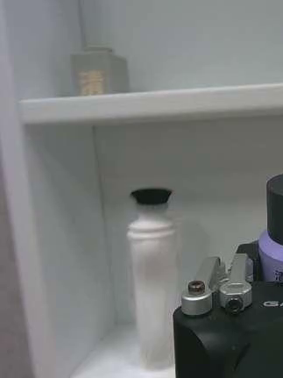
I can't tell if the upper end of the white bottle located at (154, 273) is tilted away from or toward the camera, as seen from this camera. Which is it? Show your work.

Ends: upper (153, 188); lower (155, 369)
Axis, lower to upper (right, down, forward): [-0.02, -1.00, -0.09]
Result: toward the camera

